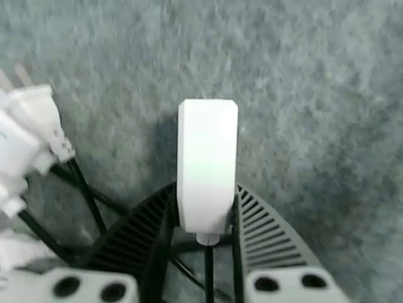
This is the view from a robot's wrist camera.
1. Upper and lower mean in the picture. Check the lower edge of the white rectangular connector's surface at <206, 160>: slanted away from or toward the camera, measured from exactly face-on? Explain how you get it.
Normal (right, down, forward): x=-0.06, y=0.29, z=-0.96
Result: away from the camera
